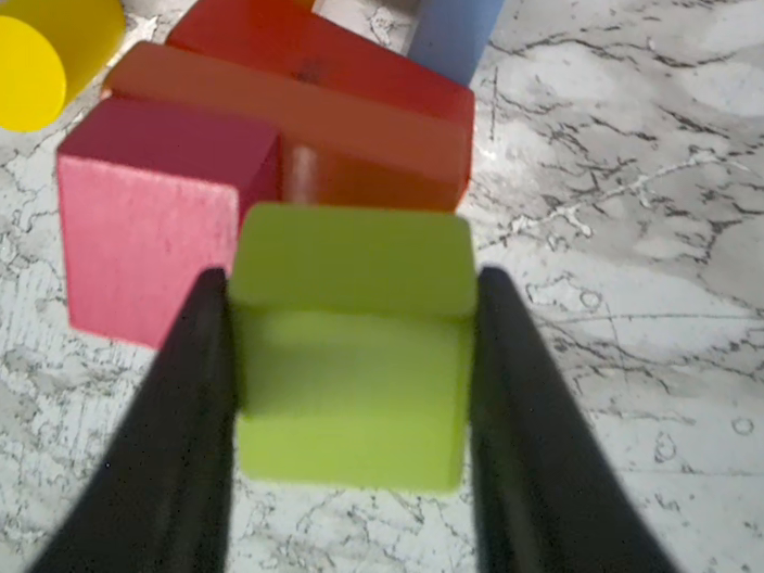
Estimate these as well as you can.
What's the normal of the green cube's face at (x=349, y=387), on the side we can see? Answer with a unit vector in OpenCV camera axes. [-0.05, 0.70, -0.71]
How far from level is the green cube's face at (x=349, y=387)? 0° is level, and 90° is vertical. 7°
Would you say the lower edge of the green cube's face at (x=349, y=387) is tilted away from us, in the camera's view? Yes
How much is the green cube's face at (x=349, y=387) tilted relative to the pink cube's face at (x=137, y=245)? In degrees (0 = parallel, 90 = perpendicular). 8°
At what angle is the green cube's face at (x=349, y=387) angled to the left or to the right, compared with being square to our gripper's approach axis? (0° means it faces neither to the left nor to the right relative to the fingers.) 5° left
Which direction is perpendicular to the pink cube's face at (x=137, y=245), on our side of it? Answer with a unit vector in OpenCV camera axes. [-0.18, 0.67, -0.73]
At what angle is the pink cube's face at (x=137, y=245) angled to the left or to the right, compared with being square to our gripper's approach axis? 12° left
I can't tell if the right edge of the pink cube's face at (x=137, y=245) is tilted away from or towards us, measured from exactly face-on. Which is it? Towards
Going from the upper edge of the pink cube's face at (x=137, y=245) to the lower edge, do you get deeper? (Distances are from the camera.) Yes
